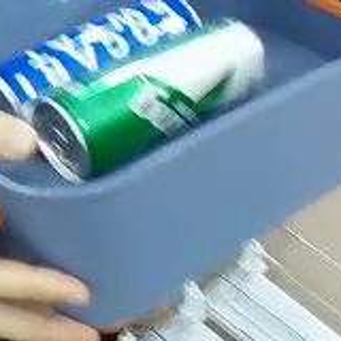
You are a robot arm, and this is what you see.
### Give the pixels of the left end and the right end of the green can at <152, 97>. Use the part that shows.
<44, 155> and <263, 45>

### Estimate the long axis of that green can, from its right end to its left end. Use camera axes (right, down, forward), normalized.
(-0.75, 0.45, -0.48)

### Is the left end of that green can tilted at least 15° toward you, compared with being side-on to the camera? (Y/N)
Y

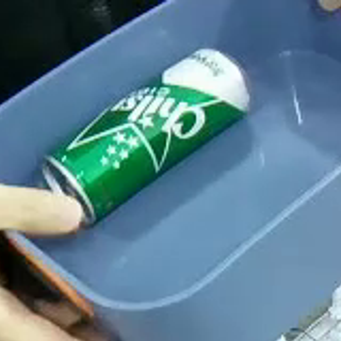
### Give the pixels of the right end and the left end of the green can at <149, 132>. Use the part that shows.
<239, 67> and <61, 201>

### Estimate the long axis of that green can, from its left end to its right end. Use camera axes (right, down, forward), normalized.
(0.75, -0.60, 0.27)

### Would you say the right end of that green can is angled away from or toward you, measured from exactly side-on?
Away from me.

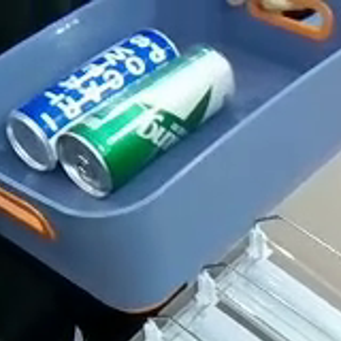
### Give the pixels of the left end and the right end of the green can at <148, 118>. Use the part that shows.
<70, 178> and <229, 62>

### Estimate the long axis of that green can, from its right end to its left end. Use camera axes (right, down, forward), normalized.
(-0.67, 0.55, -0.50)

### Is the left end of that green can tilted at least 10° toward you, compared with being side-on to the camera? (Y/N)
Y

